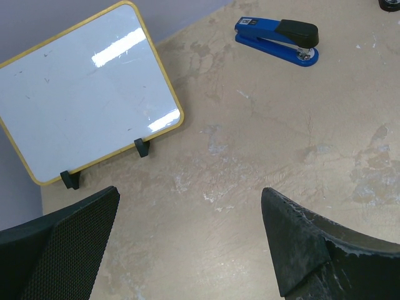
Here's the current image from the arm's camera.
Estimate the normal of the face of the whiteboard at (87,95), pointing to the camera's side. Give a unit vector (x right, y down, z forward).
[-0.06, 0.16, -0.99]
